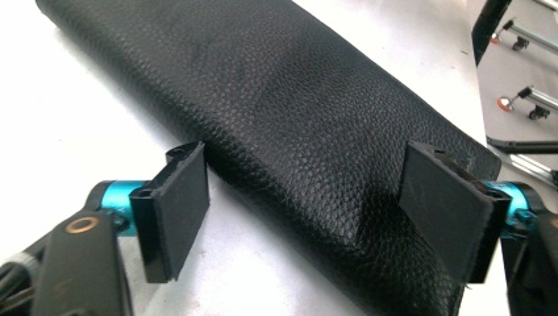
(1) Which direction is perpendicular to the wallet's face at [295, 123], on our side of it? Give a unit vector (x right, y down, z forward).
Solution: (0.25, -0.46, -0.85)
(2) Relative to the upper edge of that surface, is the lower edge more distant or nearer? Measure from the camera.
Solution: nearer
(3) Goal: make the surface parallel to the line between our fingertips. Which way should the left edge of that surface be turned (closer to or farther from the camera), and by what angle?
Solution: turn it farther from the camera by 14 degrees
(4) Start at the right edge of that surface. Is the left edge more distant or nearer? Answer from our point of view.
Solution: nearer
